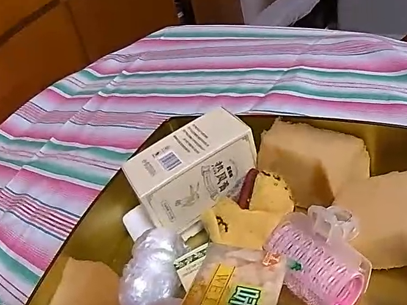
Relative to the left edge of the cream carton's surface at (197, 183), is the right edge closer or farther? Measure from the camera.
farther
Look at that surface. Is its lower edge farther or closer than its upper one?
farther
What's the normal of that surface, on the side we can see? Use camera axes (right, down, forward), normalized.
(0.43, 0.41, -0.81)
